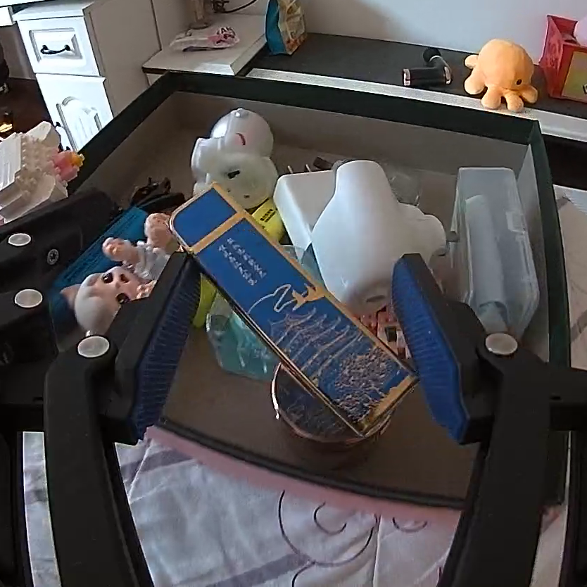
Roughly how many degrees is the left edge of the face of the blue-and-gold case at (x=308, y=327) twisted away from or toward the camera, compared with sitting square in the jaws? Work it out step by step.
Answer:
Normal (right, down, forward): (-0.01, -0.34, -0.94)
Line between the fingertips: (1.00, 0.00, 0.00)
Result: Away from the camera by 1°.
